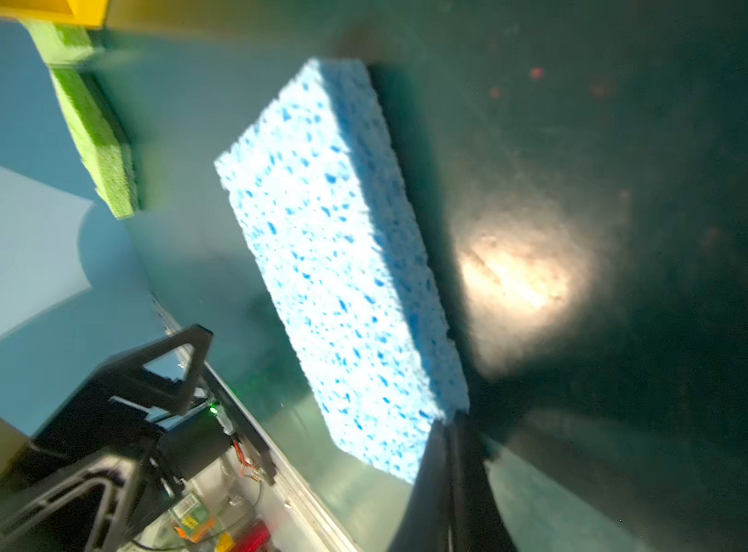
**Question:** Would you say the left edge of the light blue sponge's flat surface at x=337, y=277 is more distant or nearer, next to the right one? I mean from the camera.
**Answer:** more distant

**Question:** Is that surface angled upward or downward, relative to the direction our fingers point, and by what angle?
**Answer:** 3° up

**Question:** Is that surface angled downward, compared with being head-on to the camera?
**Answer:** yes

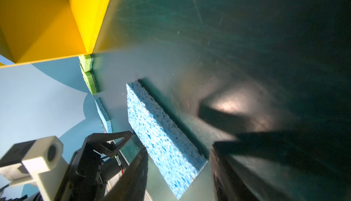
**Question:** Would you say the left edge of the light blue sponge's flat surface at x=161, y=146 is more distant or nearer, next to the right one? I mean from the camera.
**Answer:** more distant

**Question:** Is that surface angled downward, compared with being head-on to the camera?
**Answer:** yes

